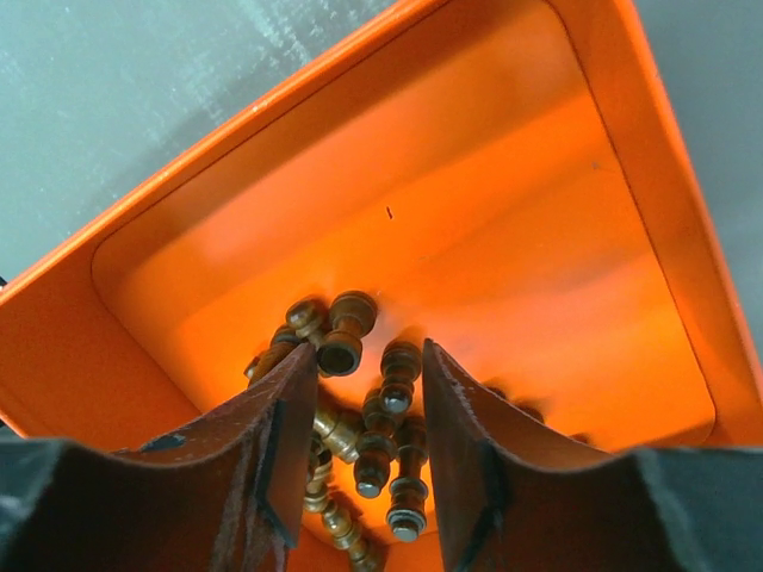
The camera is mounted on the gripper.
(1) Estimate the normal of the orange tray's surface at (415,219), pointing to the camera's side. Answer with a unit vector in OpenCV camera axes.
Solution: [-0.11, 0.43, -0.89]
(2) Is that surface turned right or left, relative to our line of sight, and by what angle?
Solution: Left by 3°
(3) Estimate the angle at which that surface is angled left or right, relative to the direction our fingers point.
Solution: Left by 8°
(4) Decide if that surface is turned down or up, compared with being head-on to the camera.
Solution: Down
